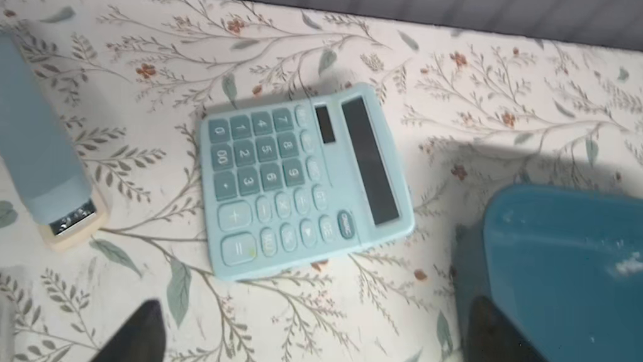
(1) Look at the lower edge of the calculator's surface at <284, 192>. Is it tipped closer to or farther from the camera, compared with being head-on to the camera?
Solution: Closer to the camera.
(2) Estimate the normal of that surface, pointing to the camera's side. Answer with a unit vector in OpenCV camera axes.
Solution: (0.12, -0.35, -0.93)
